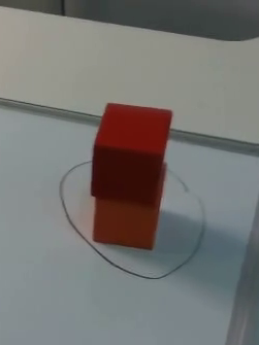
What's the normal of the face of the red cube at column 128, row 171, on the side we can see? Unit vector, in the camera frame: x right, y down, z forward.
(-0.12, 0.67, -0.74)

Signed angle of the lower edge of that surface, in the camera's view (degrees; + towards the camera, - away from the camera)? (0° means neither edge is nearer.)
-42

